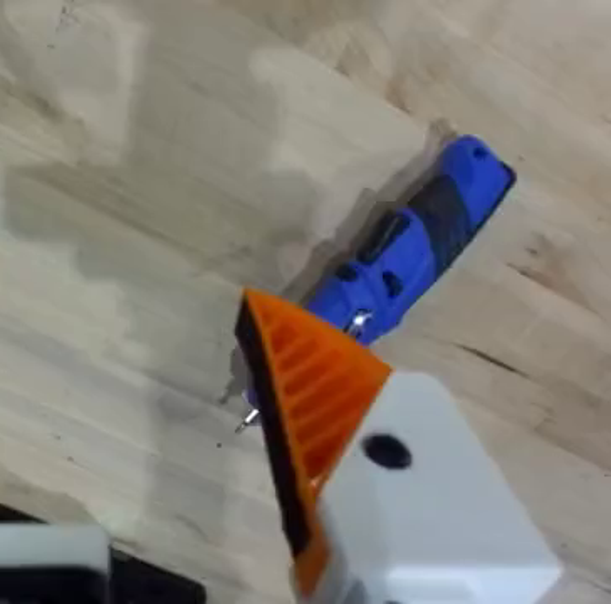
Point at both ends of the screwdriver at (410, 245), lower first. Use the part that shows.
(332, 328) and (499, 151)

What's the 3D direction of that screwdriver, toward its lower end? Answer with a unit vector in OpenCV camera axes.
(-0.65, 0.75, 0.08)

